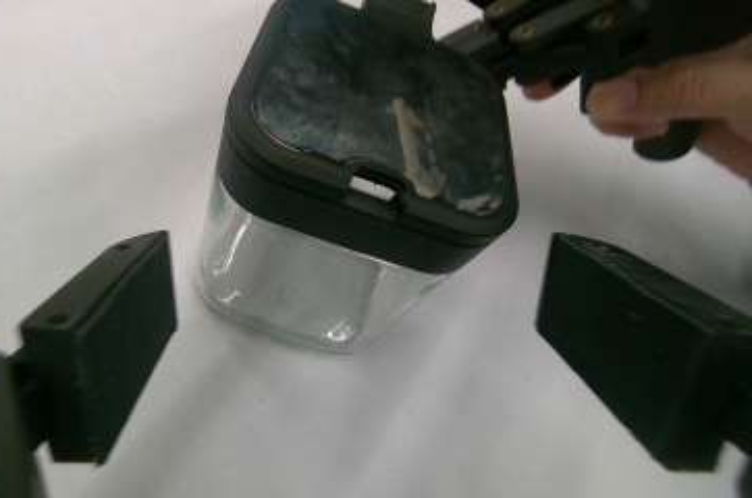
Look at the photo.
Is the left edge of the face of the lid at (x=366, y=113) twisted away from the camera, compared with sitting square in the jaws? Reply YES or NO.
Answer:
NO
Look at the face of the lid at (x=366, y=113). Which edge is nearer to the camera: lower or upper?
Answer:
Lower
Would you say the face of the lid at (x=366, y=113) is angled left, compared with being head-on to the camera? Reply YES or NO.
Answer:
NO
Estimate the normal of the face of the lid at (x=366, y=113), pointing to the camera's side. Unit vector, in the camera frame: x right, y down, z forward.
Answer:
x=0.40, y=-0.51, z=-0.76
